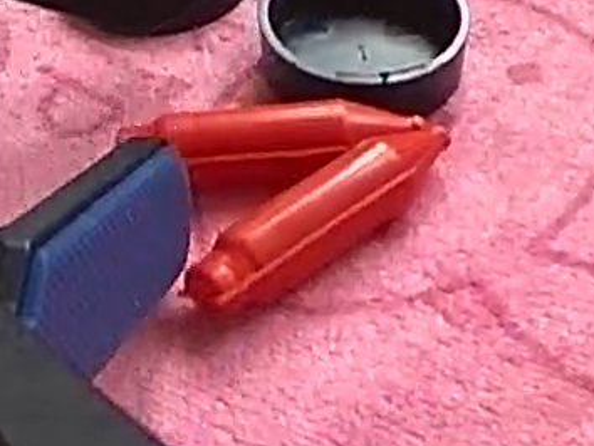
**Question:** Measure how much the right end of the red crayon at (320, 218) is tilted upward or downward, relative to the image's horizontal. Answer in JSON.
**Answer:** {"direction": "up", "degrees": 34}

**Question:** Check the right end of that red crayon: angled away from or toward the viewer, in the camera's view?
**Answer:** Away

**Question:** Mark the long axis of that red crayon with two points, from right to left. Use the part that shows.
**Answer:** (445, 131) and (194, 304)

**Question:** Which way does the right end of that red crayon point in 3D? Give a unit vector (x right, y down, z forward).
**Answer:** x=0.73, y=-0.50, z=0.46

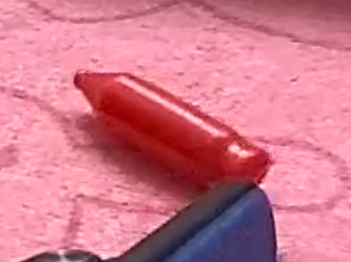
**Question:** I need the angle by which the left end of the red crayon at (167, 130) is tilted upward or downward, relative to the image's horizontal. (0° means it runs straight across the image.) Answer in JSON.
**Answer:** {"direction": "up", "degrees": 29}

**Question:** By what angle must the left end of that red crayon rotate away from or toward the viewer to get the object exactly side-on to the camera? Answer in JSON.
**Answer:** {"turn": "toward", "degrees": 33}

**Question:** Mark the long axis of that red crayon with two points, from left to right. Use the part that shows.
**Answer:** (74, 77) and (262, 181)

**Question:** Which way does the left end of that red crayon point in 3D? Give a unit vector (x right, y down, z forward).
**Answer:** x=-0.74, y=-0.39, z=0.54

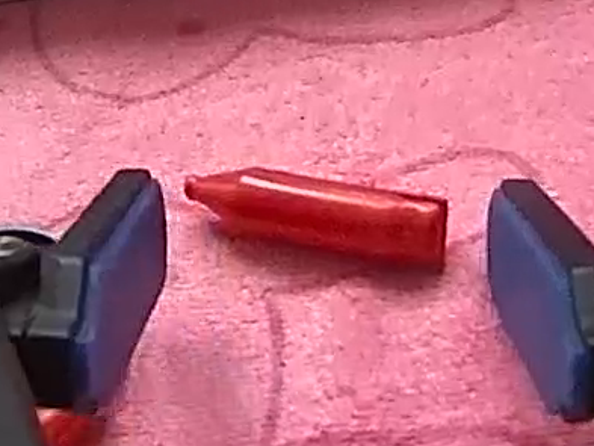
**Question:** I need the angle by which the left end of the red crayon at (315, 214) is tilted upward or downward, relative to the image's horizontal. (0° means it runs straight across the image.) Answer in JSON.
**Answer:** {"direction": "up", "degrees": 10}

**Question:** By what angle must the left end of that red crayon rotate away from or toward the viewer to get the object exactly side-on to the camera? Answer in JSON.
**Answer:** {"turn": "toward", "degrees": 23}

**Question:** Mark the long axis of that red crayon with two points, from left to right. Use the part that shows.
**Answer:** (183, 188) and (447, 237)

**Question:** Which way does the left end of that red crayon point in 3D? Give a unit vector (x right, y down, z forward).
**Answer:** x=-0.90, y=-0.17, z=0.40

